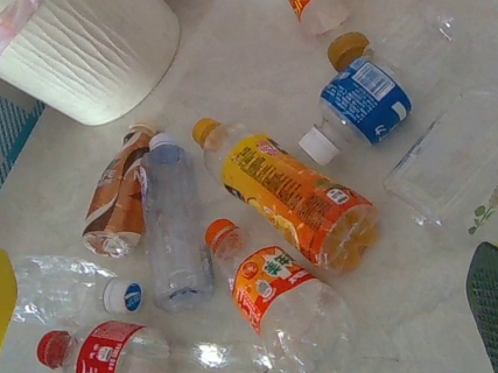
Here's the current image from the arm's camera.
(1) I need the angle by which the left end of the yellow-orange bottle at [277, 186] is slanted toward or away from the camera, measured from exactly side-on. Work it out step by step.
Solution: Ends: left [197, 122]; right [365, 254]
Axis, right to left (right, down, forward): [-0.57, -0.48, 0.67]
Result: Away by 42°.
